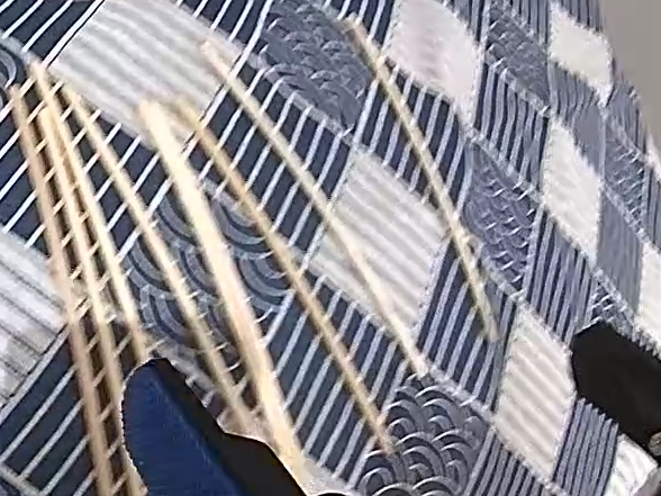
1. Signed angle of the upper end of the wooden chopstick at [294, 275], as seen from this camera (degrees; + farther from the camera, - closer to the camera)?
-6
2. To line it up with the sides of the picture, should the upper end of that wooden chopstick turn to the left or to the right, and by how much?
Turn it to the right by 31°.
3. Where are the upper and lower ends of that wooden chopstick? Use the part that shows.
[179, 102] and [390, 456]
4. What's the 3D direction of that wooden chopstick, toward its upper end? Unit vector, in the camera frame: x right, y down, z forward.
[-0.56, -0.82, -0.09]
